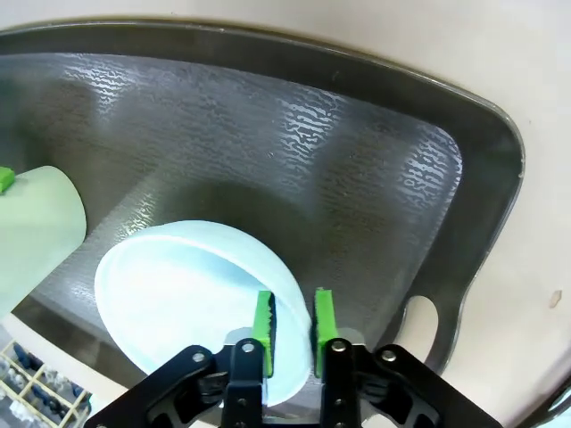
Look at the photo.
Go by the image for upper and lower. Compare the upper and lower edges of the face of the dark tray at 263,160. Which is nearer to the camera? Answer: The upper edge
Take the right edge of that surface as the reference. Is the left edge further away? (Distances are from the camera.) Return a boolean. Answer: True
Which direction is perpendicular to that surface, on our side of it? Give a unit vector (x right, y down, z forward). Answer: (-0.20, 0.42, -0.89)
